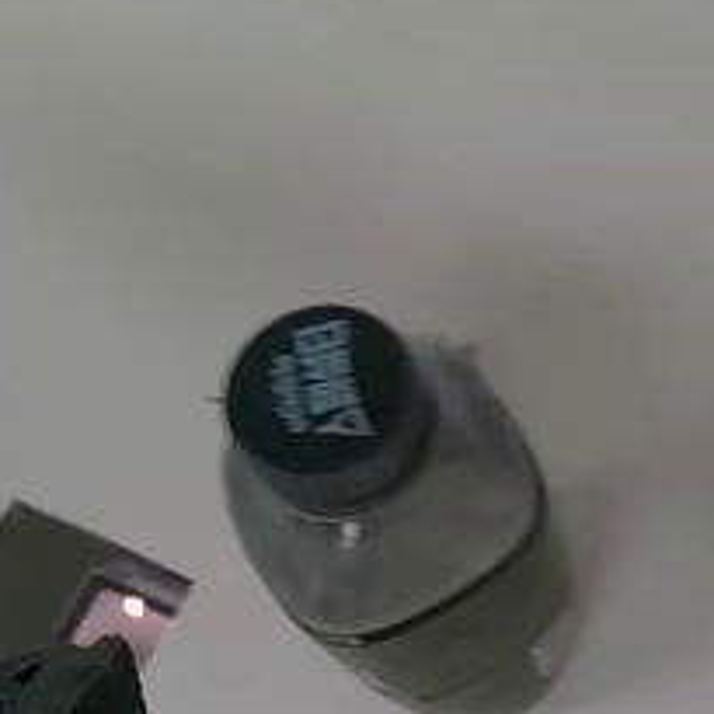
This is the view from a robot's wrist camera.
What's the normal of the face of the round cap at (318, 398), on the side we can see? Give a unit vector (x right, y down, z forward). x=-0.26, y=-0.47, z=-0.84
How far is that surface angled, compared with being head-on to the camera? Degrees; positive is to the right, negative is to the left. -18
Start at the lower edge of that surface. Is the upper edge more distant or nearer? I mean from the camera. More distant
